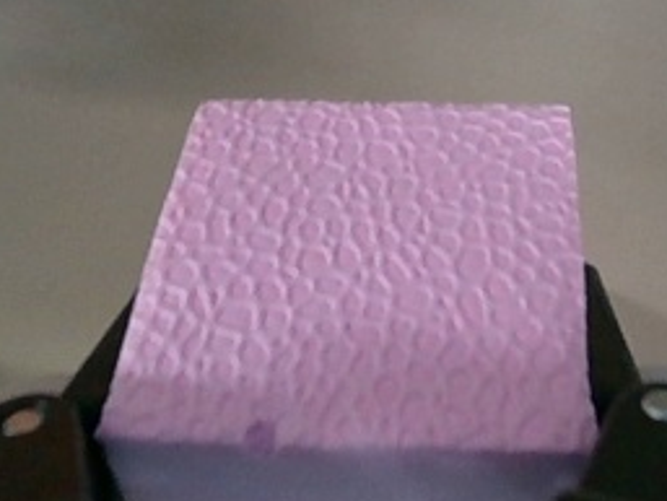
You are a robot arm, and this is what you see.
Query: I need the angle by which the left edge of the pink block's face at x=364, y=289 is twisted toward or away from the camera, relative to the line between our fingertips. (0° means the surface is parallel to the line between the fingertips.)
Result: 1° away from the camera.
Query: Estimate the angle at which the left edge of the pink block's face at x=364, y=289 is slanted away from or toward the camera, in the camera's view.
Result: 6° away from the camera.
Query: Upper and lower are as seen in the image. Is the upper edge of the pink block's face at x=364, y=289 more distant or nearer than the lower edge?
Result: More distant.
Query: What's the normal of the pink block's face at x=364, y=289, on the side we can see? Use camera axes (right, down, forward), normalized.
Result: x=-0.10, y=-0.67, z=-0.73
